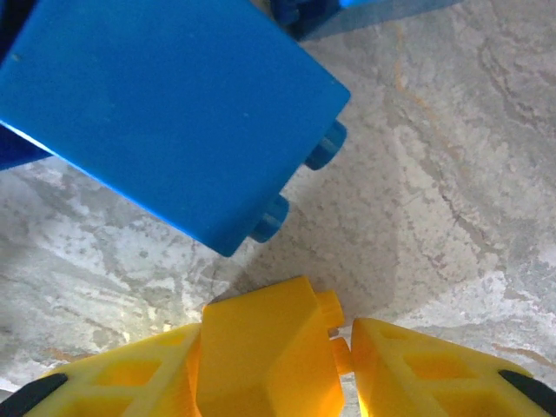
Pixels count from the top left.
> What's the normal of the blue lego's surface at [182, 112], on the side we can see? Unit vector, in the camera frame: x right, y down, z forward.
[0.16, 0.28, -0.95]
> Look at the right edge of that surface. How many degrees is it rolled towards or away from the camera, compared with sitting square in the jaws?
10° away
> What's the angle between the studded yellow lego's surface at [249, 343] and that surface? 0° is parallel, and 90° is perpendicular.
84°
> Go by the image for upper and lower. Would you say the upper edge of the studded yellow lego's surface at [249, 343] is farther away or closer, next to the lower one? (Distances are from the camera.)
Farther away
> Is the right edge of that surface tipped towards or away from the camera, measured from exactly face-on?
Towards
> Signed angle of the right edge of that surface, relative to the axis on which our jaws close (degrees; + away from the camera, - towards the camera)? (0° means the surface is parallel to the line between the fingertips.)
-11
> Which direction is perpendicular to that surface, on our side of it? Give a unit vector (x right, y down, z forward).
[-0.21, -0.89, -0.40]
